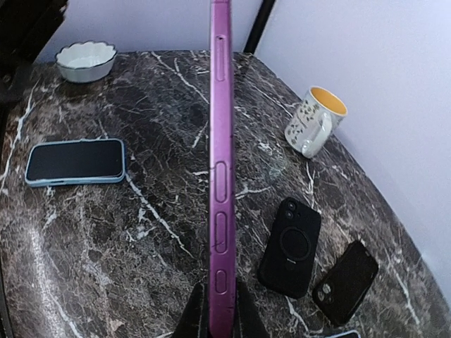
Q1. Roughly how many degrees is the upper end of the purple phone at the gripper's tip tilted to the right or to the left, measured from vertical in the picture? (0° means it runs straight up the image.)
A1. 0 degrees

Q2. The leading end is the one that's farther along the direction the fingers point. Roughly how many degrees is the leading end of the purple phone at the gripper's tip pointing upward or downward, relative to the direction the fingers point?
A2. 56 degrees up

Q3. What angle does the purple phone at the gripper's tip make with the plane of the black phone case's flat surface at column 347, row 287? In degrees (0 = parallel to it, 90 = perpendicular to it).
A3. 30 degrees

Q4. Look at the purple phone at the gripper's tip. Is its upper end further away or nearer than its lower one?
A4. further away

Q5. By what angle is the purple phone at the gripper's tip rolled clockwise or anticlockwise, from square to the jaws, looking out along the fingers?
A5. 1 degree clockwise

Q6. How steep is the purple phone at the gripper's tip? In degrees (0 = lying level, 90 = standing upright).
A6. 30 degrees

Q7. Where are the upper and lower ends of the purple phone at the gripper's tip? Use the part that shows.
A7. column 221, row 0 and column 221, row 337

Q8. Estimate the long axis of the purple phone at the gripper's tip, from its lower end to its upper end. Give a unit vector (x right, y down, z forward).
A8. [0.00, -0.99, 0.15]

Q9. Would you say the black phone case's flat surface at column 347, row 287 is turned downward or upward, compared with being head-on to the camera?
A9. up

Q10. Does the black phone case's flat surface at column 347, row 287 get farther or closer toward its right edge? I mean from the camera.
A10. farther

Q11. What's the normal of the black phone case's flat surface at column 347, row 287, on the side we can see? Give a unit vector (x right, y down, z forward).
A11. [0.28, -0.62, -0.73]

